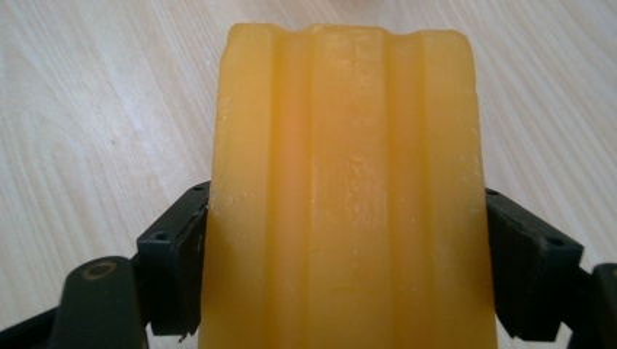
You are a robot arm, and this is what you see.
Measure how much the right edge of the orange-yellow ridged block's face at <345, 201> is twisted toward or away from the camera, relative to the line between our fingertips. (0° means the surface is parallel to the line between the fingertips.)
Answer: 0 degrees
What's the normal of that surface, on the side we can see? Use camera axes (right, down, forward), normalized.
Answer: x=0.02, y=-0.17, z=-0.99
